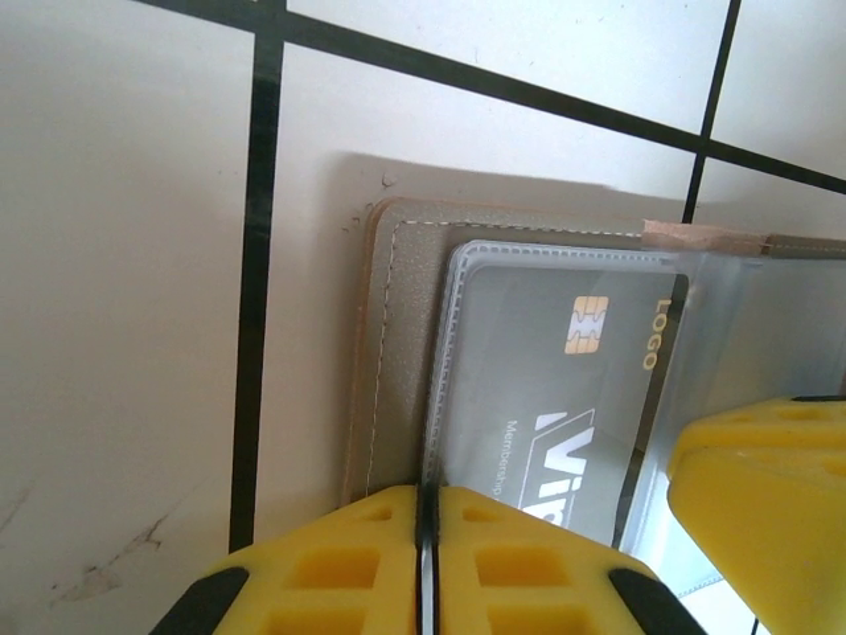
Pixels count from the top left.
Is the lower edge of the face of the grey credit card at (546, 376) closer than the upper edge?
No

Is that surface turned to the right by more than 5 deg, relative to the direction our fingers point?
Yes

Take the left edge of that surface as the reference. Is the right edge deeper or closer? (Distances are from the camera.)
Deeper

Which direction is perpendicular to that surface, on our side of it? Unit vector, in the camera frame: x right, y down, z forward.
(0.46, 0.23, -0.86)

